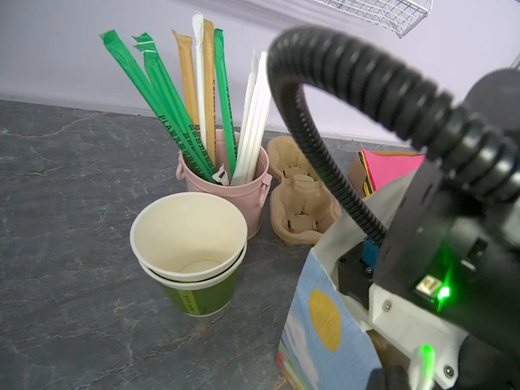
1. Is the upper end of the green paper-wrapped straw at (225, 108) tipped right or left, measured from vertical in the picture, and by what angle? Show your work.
Ends: upper (215, 28); lower (234, 176)
Result: Left by 7°
